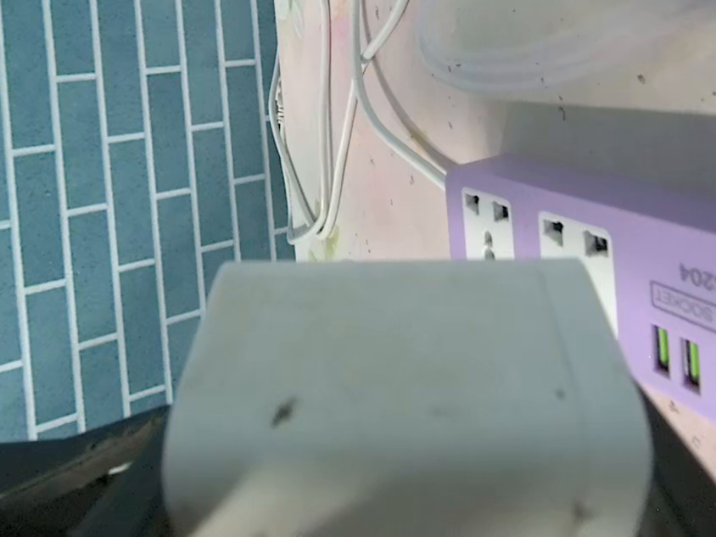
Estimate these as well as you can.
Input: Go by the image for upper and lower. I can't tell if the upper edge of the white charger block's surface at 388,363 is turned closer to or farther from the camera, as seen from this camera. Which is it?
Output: farther
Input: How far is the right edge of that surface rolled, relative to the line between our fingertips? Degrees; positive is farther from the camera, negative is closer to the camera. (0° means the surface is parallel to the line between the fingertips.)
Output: 0
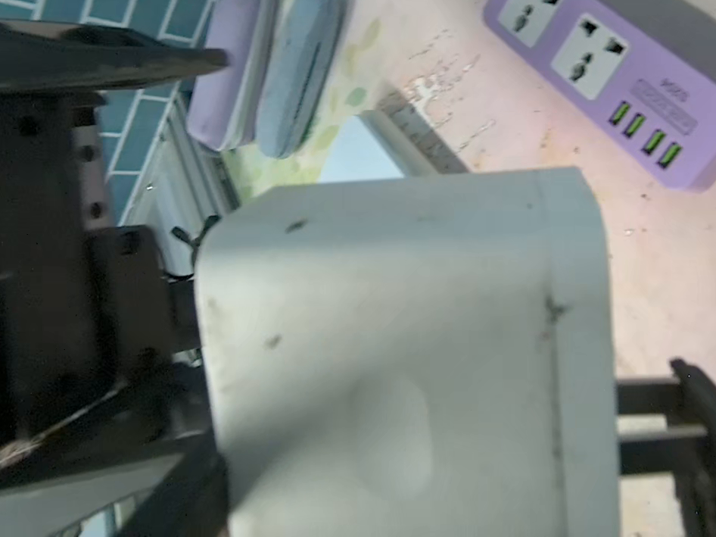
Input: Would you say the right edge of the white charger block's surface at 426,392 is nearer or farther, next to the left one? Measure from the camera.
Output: nearer
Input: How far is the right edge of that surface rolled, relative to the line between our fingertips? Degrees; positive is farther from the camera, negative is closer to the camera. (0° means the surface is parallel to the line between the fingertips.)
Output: -4
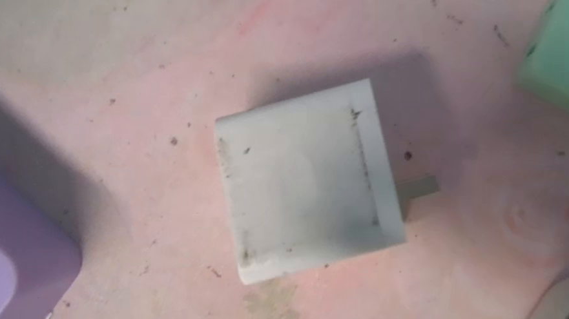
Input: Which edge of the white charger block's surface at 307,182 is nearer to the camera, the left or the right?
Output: right
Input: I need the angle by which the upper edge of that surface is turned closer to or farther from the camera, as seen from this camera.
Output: closer by 2°
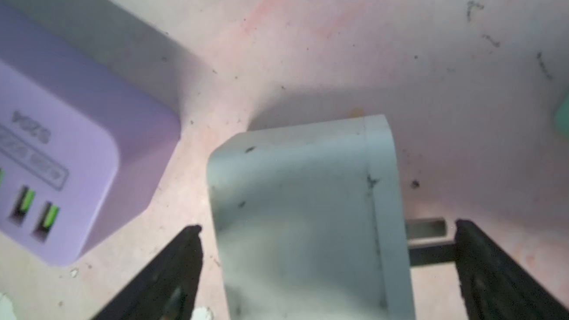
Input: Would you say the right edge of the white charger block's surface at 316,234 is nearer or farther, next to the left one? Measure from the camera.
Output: nearer
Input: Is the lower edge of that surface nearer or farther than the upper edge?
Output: farther
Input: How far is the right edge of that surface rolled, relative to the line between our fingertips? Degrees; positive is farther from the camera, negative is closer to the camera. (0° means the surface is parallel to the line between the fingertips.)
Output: -8
